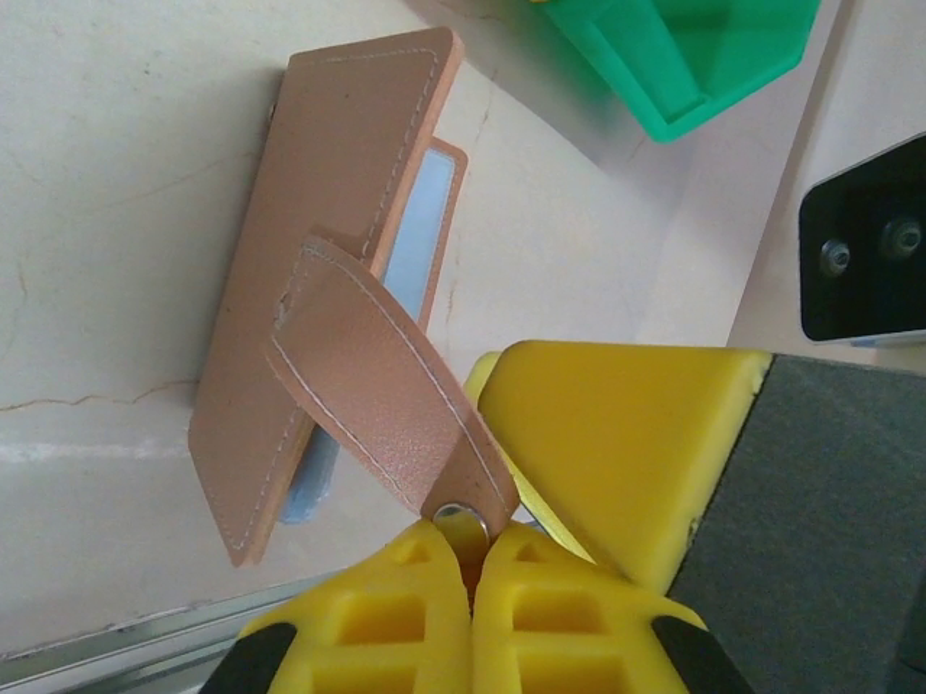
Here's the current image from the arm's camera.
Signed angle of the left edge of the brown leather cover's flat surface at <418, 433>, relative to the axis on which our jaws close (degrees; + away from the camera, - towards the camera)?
3
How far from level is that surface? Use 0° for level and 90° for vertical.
56°
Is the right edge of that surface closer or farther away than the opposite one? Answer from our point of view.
closer
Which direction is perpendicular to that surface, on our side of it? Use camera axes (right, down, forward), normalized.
(-0.08, 0.02, -1.00)
